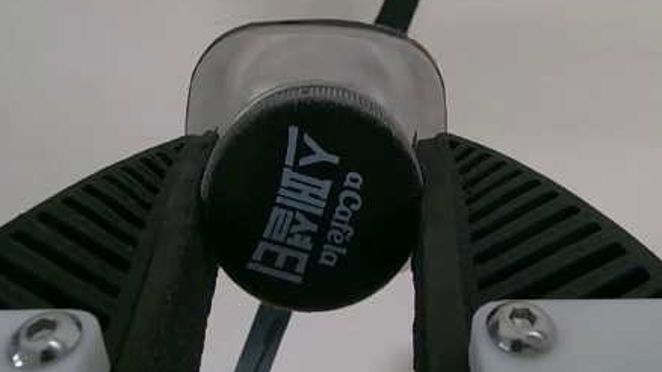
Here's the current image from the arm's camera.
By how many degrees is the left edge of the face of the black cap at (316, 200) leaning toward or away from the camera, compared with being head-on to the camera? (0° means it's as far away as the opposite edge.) away by 4°
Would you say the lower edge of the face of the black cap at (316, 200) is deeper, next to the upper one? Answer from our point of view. yes
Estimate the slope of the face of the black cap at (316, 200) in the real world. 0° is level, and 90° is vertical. 17°
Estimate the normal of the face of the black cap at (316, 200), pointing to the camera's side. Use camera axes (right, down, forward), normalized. (-0.04, 0.34, -0.94)
